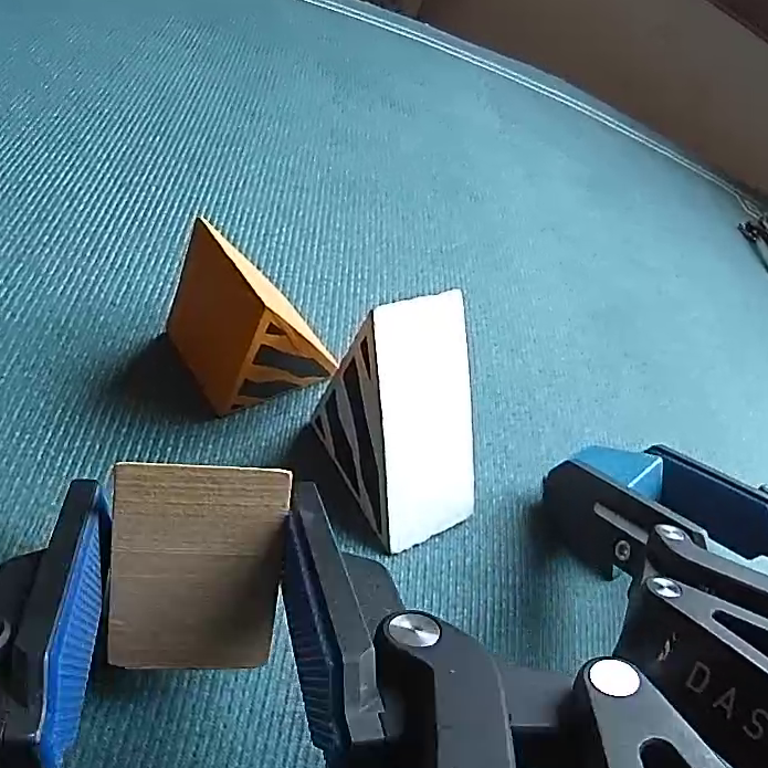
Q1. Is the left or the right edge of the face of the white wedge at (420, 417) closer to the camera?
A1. Left.

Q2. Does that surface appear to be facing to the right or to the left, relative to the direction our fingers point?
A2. Right.

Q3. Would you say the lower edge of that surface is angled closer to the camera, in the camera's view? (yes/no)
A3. No.

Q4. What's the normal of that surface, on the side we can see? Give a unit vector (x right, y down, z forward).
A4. [0.66, 0.12, -0.74]

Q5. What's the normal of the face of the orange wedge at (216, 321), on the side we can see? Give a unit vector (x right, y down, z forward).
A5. [-0.69, 0.28, -0.66]

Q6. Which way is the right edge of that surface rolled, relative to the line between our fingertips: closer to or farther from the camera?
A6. Closer.

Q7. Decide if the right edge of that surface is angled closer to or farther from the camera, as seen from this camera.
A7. Closer.

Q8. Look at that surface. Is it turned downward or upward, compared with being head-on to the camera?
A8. Down.

